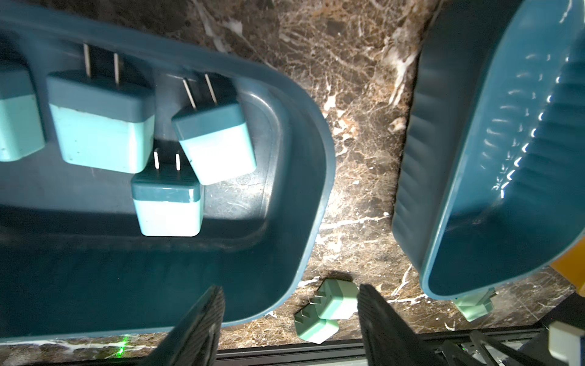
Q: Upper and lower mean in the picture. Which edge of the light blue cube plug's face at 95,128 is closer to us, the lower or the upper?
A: the upper edge
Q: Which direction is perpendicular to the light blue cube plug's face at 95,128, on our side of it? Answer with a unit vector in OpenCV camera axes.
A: [0.19, 0.53, -0.83]
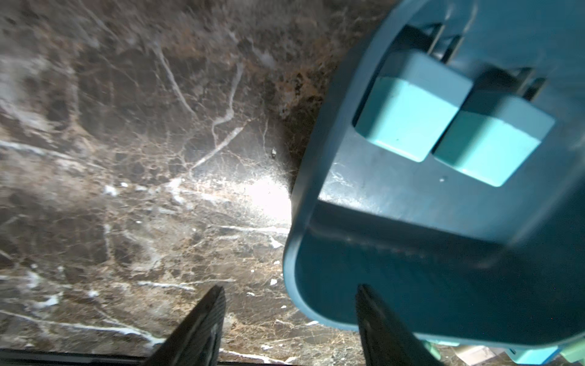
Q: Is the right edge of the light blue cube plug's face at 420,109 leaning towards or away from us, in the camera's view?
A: away from us
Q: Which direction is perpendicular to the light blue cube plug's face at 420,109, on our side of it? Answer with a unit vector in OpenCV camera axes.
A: [0.09, 0.42, -0.90]
